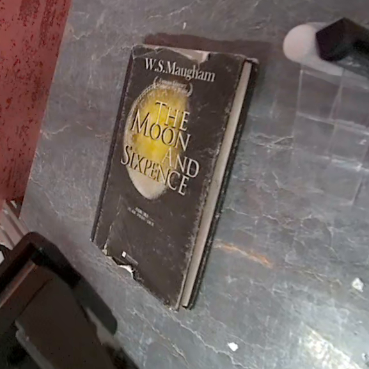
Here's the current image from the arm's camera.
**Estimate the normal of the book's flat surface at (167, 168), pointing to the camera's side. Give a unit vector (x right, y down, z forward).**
[-0.70, -0.04, -0.72]

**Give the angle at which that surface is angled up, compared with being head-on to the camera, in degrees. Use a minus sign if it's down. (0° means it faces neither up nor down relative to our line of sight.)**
5

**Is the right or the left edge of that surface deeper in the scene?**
left

